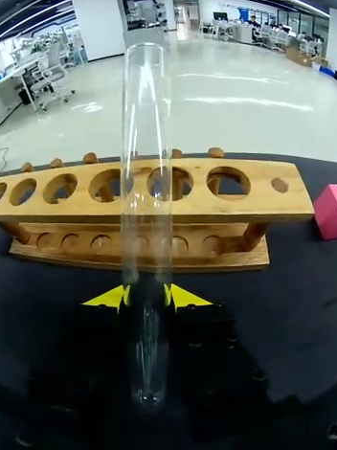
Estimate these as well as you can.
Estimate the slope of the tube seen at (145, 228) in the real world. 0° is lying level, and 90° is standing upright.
34 degrees
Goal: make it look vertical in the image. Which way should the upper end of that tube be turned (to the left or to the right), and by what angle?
0 degrees
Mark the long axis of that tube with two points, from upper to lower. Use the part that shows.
(147, 43) and (148, 412)
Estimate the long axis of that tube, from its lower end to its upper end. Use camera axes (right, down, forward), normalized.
[0.00, -1.00, -0.05]
